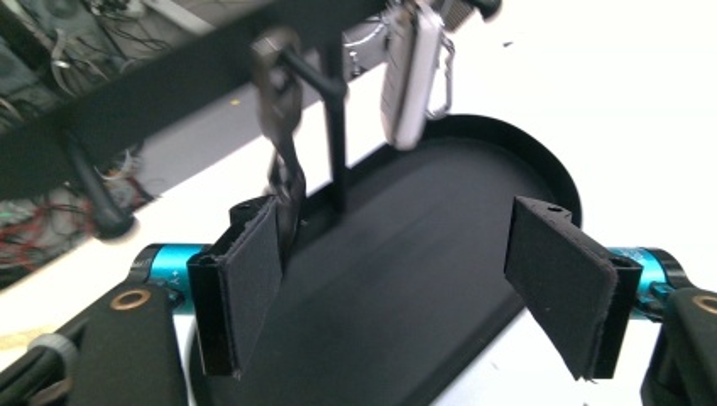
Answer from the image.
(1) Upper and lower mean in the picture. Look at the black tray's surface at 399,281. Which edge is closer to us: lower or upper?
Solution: lower
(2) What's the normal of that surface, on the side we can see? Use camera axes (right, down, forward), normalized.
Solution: [-0.03, -0.48, -0.88]
